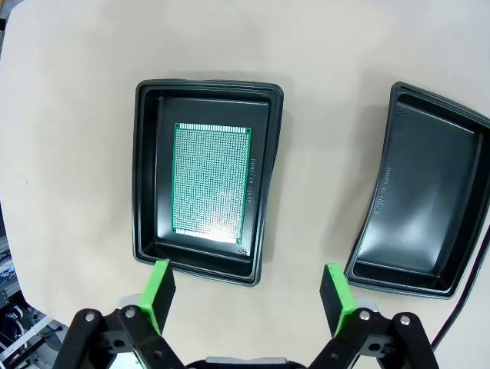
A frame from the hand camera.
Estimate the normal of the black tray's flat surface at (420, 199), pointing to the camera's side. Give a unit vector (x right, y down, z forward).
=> x=-0.19, y=0.18, z=-0.96
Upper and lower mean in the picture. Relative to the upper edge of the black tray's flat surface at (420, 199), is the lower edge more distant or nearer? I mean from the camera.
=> More distant
